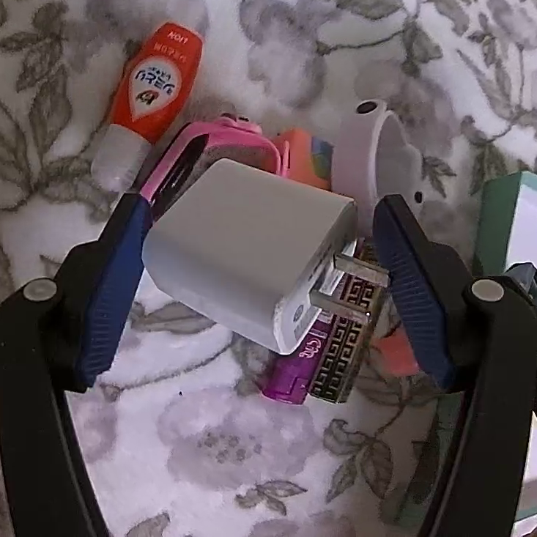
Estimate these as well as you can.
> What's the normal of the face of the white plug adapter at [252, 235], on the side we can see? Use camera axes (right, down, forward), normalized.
[-0.10, -0.43, -0.90]
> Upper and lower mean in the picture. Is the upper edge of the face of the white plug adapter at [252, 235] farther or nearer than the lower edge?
farther
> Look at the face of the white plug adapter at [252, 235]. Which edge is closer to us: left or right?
the right edge
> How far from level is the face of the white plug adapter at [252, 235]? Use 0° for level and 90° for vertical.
39°
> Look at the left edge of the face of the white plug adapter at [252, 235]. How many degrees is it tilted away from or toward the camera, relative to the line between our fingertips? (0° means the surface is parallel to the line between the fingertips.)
7° away from the camera
